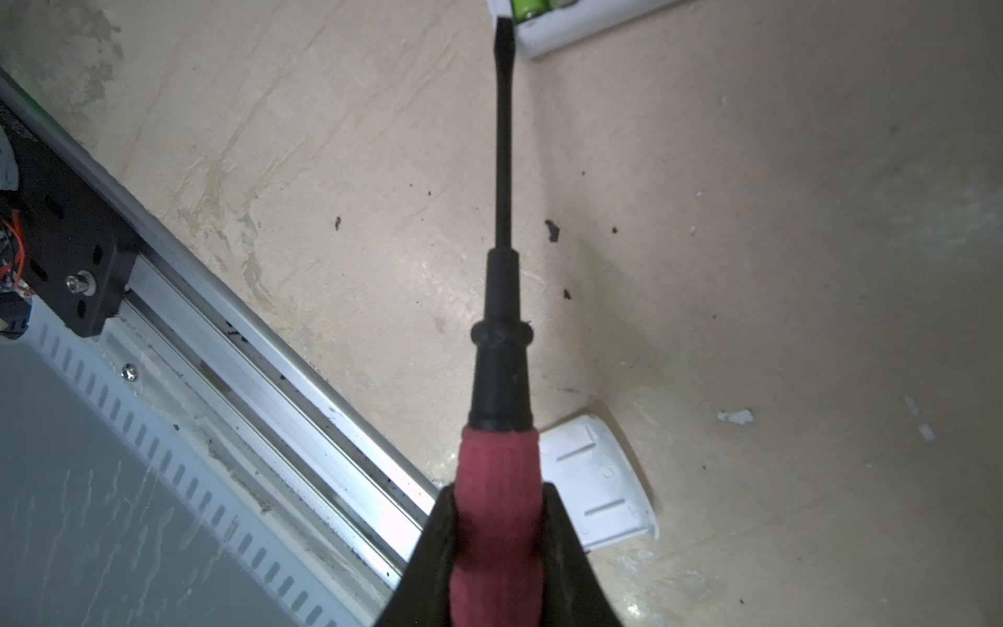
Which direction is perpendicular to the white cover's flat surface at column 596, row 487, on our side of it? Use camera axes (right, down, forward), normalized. (-0.28, 0.20, -0.94)
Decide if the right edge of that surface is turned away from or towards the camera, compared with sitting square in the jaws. Towards.
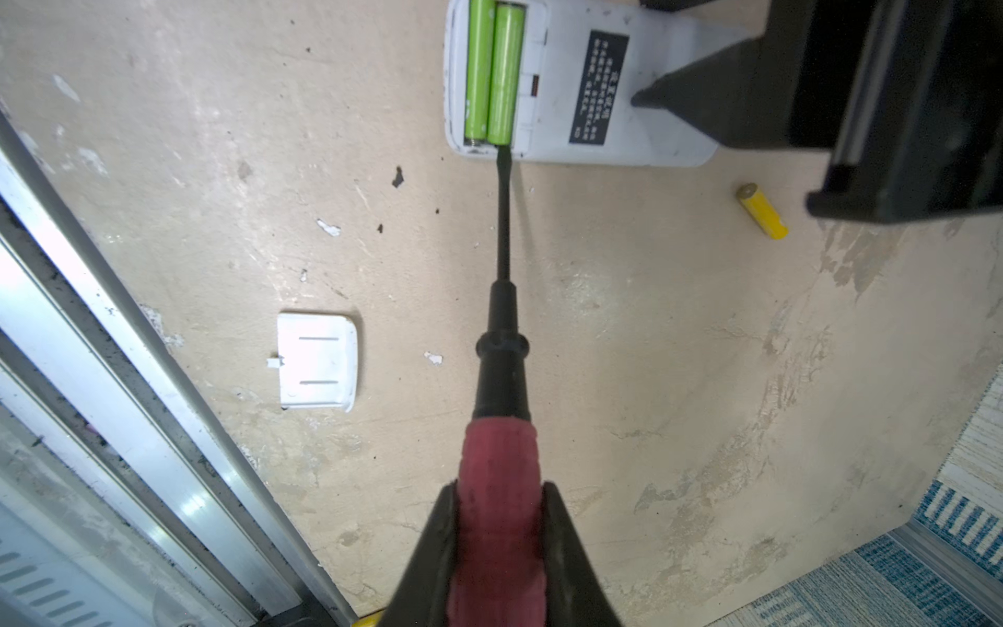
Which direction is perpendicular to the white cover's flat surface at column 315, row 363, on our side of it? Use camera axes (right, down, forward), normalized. (0.26, 0.40, -0.88)
